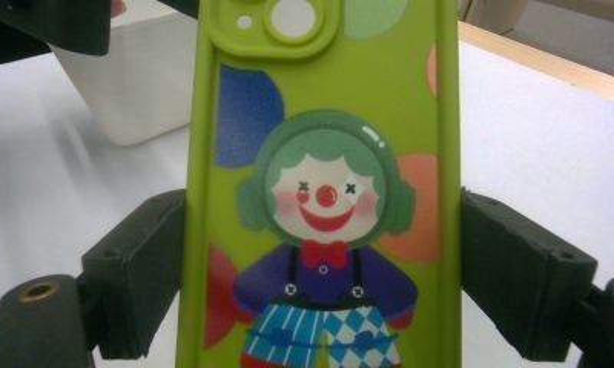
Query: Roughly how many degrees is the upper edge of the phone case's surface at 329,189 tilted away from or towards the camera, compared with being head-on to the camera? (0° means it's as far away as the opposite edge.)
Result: 2 degrees away.
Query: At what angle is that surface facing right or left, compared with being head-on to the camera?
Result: 5 degrees right.
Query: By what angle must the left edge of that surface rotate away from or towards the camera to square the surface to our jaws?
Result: Turn it 2 degrees towards the camera.
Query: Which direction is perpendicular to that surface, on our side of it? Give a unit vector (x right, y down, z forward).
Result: [0.02, -0.04, -1.00]
